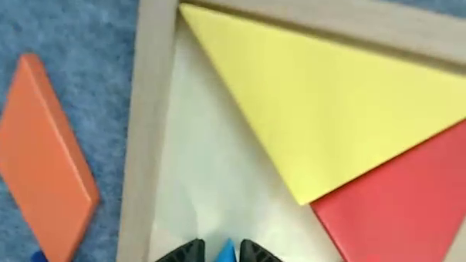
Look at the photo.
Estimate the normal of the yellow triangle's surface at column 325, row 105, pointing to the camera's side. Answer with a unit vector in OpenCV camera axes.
x=-0.02, y=0.18, z=-0.98
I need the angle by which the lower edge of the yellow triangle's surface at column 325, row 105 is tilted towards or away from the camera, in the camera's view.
7 degrees away from the camera.
